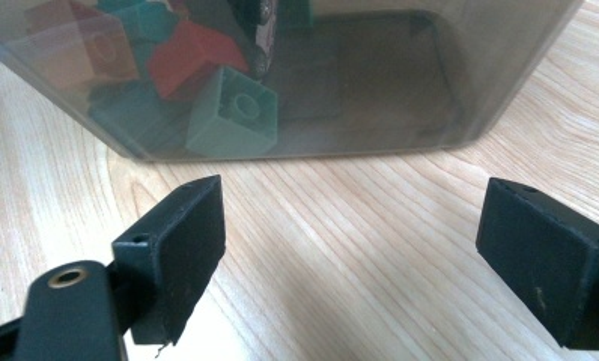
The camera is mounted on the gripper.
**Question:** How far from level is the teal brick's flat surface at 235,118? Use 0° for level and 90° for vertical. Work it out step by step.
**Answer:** Normal (right, down, forward): [-0.03, 0.86, -0.50]
Up: [-0.14, -0.56, -0.82]
Result: 86°.

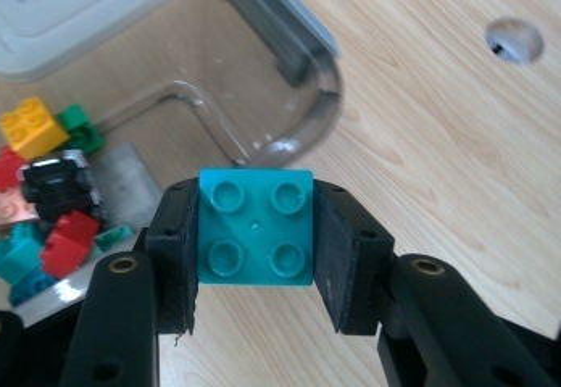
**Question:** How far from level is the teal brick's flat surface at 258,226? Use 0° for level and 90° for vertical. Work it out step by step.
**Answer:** Normal (right, down, forward): [0.16, -0.05, -0.99]
Up: [0.15, -0.29, -0.94]
Result: 14°.

